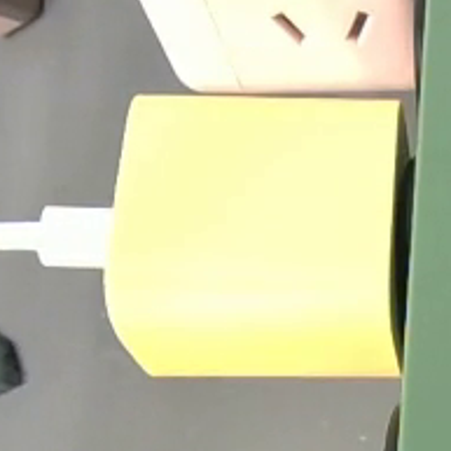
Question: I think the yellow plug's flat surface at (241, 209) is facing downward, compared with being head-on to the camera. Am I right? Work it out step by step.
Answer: Normal (right, down, forward): x=-0.27, y=-0.49, z=-0.83
Result: No.

